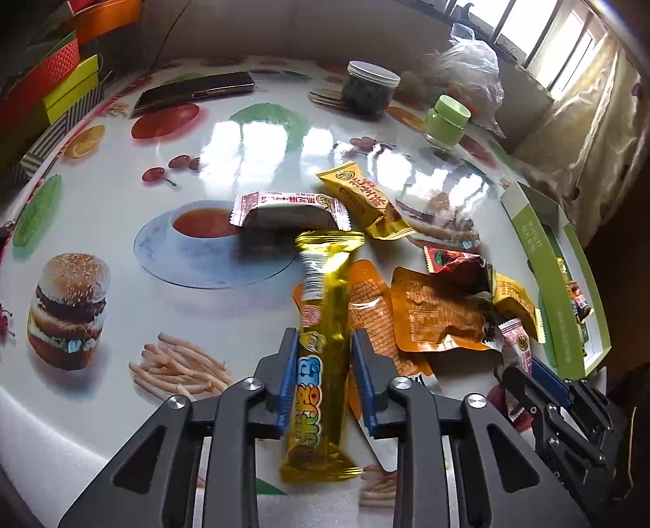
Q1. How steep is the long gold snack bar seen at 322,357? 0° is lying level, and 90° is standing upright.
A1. 2°

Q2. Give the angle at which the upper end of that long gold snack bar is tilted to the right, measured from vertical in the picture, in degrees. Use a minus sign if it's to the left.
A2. 4

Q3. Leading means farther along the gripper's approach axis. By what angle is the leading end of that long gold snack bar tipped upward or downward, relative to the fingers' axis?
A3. 49° up

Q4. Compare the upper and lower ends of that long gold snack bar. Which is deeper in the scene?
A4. upper

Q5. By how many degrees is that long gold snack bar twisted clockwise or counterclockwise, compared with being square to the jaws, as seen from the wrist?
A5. 5° CW

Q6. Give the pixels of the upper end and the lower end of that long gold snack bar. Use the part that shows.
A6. 330,230 and 313,482

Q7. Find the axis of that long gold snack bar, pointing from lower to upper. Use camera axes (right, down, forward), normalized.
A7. x=0.06, y=-0.88, z=0.47

